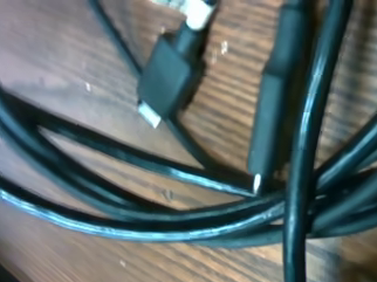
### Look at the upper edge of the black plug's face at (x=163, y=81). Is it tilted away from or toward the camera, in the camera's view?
Toward

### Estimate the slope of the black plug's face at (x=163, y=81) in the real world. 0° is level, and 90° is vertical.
7°

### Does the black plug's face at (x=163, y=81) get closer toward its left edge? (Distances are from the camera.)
No

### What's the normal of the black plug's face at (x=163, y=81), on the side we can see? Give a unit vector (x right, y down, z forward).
[-0.68, 0.26, -0.69]

